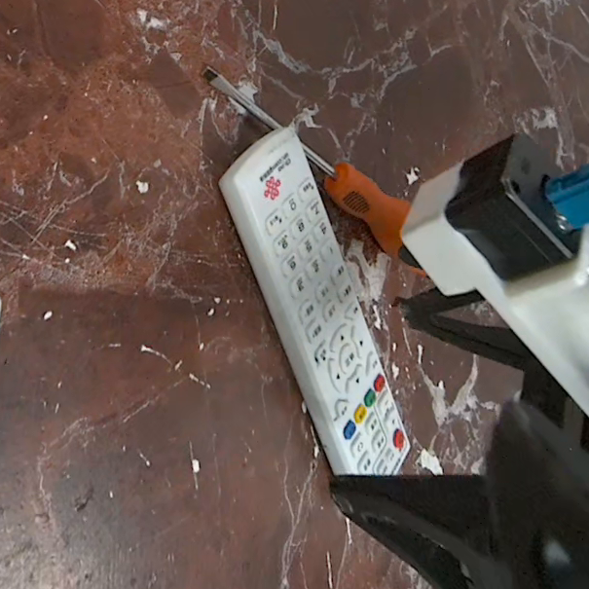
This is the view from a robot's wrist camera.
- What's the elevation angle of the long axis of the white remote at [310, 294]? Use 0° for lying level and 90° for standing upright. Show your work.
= Ends: upper [252, 139]; lower [379, 478]
Axis, lower to upper (right, down, forward): (-0.32, -0.81, -0.49)
Up: (0.76, 0.05, -0.65)
Result: 2°
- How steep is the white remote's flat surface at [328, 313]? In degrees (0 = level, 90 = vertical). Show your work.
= Normal (right, down, forward): (0.77, 0.08, -0.64)
Up: (0.76, 0.05, -0.65)
Result: 2°
